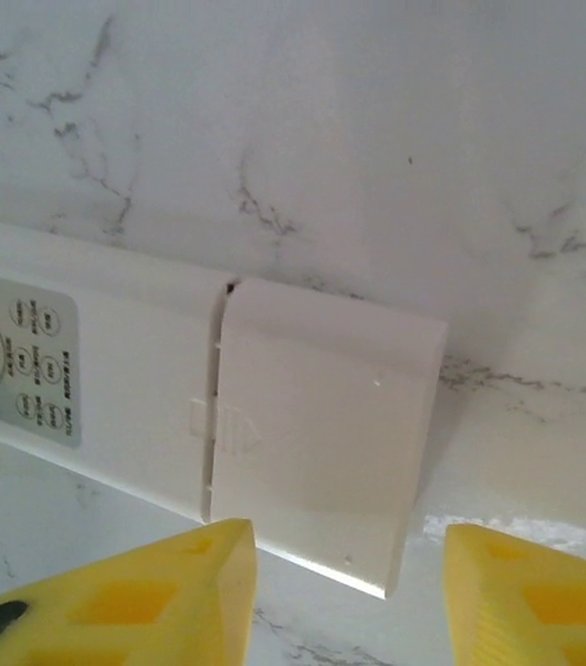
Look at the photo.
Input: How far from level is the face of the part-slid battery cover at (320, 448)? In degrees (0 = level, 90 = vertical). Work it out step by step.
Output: Normal (right, down, forward): [-0.44, 0.23, -0.87]
Up: [-0.46, 0.23, -0.86]
Result: 1°
